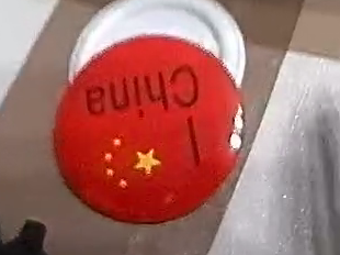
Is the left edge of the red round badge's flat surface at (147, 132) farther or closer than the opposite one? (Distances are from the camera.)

farther

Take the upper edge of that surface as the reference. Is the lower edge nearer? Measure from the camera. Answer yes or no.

yes

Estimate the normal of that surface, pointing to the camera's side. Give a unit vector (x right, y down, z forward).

[-0.23, -0.16, -0.96]

